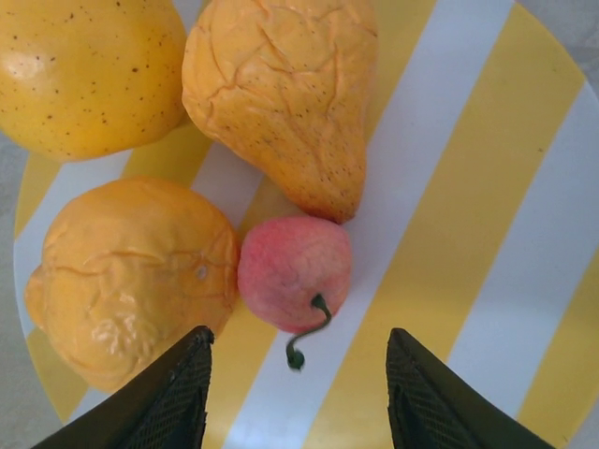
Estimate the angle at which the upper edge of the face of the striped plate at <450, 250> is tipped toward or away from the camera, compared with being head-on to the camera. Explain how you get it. Normal (right, down, forward): x=-0.17, y=-0.10, z=-0.98
Result: away by 2 degrees
